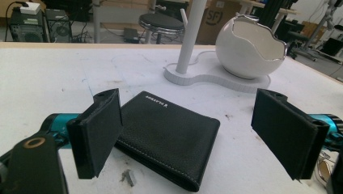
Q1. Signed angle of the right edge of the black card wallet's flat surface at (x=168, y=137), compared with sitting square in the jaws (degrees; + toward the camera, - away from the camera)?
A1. -11

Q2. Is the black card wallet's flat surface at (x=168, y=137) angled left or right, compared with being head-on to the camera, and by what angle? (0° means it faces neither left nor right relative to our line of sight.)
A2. 14 deg right

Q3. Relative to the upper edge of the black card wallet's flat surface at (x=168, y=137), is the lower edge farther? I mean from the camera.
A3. no

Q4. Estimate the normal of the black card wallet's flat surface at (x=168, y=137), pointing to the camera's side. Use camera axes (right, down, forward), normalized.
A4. (0.19, -0.81, -0.56)

